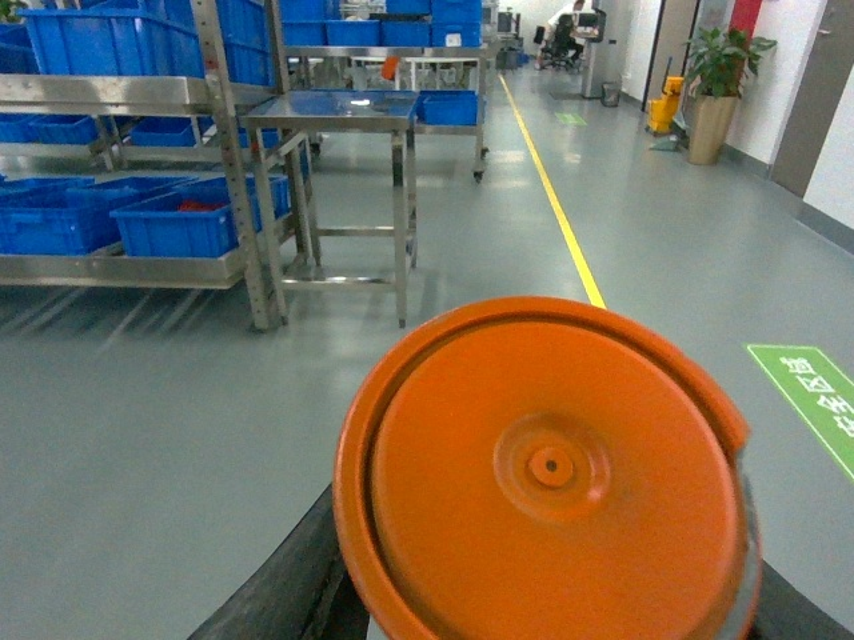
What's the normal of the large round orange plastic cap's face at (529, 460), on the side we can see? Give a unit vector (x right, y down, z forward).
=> [-0.03, -0.16, -0.99]
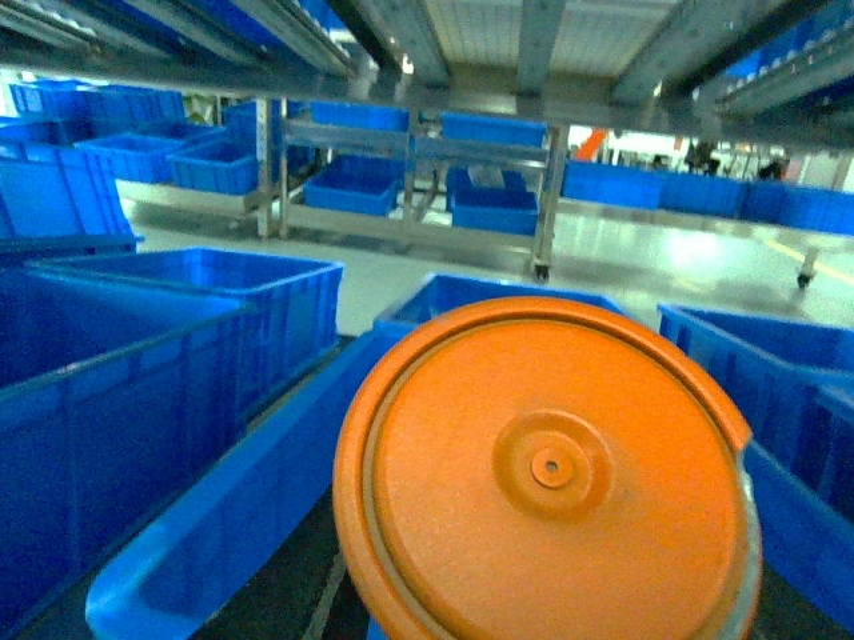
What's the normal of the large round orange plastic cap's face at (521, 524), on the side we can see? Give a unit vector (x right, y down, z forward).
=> [0.00, -0.29, -0.96]
